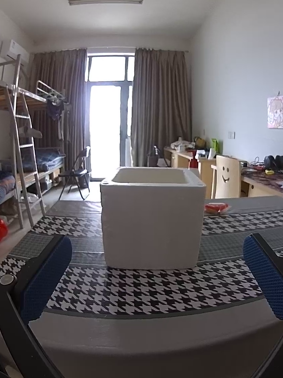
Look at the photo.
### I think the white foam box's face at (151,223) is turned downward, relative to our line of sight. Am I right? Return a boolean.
true

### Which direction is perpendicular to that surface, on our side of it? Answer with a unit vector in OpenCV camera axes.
(-0.04, 0.27, -0.96)

